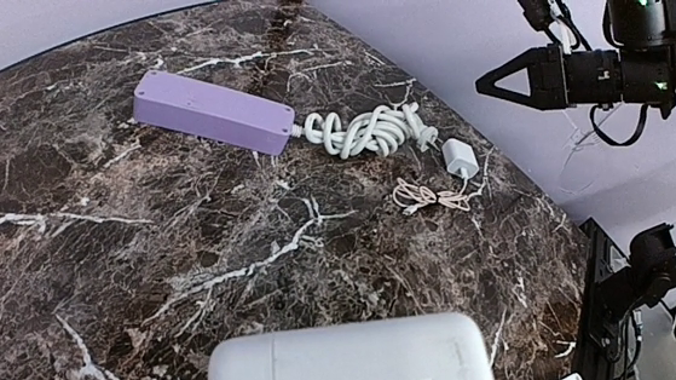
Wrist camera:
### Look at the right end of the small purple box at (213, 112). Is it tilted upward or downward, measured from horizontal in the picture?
down

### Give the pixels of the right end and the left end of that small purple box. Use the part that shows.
(291, 134) and (134, 92)

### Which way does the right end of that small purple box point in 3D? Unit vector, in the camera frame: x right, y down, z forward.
(0.91, 0.28, 0.29)

